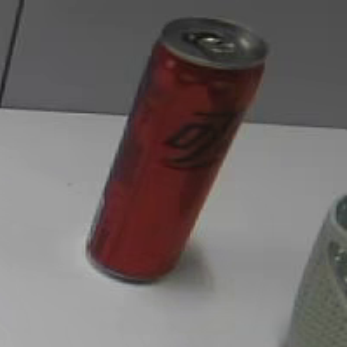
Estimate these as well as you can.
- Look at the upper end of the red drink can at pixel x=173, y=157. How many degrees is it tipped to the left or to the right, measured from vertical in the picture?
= right by 22 degrees
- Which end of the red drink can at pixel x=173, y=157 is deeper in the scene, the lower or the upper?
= lower
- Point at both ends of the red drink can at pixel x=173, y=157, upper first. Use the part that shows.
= x=228, y=22 and x=122, y=279
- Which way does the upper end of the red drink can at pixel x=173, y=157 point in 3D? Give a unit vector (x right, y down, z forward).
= x=0.28, y=-0.79, z=-0.54
